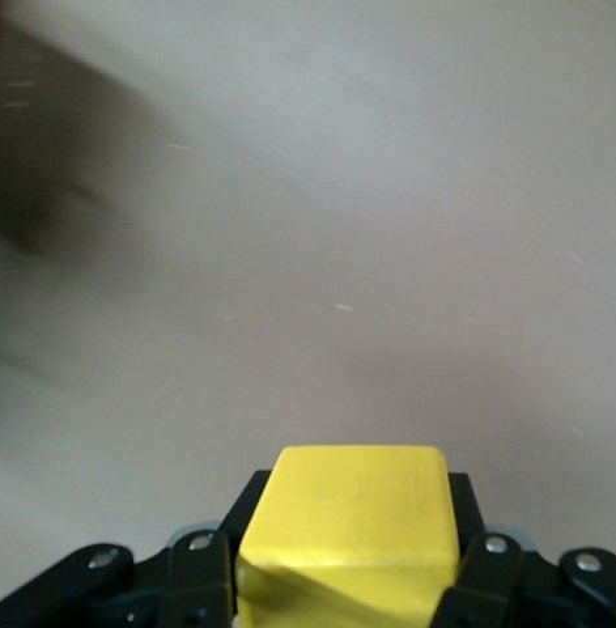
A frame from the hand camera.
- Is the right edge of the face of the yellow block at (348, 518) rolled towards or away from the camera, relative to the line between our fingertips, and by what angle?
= towards by 1°
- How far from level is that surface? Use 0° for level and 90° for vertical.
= 85°
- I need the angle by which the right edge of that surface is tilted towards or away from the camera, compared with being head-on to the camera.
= towards by 6°
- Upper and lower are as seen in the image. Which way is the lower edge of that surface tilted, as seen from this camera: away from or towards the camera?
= towards
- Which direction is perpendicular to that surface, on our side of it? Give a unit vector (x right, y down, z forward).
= x=-0.07, y=-0.97, z=-0.23
